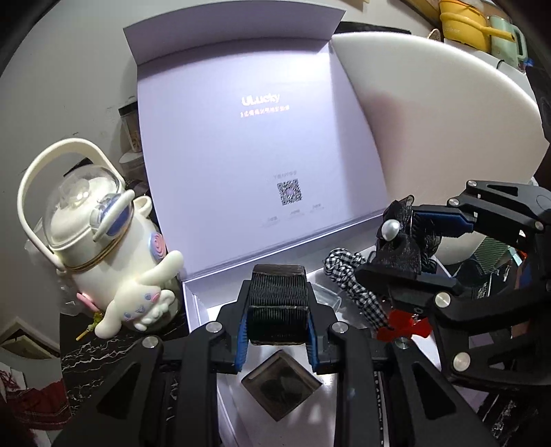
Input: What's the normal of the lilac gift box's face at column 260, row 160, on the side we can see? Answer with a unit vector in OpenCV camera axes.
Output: (0.24, 0.04, -0.97)
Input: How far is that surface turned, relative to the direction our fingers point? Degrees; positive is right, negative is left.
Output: 13
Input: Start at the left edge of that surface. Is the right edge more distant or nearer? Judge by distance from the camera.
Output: more distant
